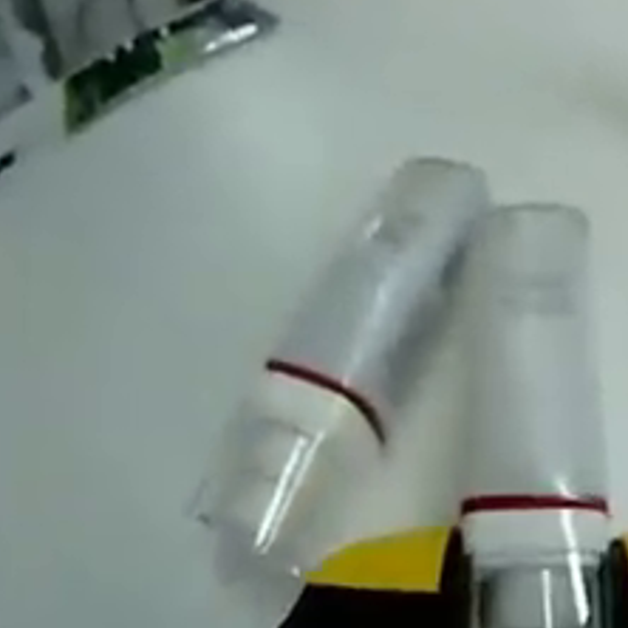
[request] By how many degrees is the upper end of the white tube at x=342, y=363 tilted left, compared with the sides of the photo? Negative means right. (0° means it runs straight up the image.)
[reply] -29
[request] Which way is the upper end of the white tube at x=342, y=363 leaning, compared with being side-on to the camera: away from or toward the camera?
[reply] Away.
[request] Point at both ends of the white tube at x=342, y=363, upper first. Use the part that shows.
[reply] x=461, y=159 and x=236, y=570
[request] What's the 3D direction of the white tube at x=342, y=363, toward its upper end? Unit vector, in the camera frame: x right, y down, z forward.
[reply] [0.49, -0.76, 0.43]
